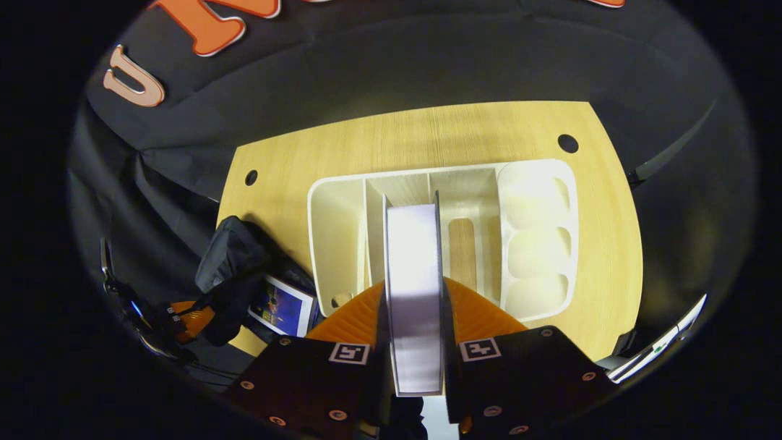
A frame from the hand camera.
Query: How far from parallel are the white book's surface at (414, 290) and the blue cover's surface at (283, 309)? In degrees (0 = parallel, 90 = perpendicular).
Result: 11 degrees.
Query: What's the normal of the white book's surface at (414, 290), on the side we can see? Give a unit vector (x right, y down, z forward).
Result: [-0.13, -0.27, -0.95]
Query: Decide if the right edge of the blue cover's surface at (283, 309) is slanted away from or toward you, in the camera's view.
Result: Toward.
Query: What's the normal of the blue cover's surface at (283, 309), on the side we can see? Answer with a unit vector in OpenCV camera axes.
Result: [-0.24, -0.12, -0.96]
